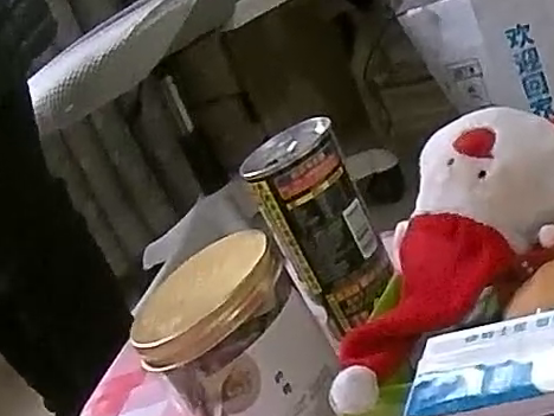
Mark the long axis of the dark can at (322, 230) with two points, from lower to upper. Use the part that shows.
(367, 327) and (281, 132)

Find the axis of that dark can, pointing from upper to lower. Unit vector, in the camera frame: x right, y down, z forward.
[0.44, 0.85, 0.28]

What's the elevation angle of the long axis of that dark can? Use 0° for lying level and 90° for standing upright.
87 degrees

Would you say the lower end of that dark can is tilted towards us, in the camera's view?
no

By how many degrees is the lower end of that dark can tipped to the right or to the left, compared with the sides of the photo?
to the right by 24 degrees

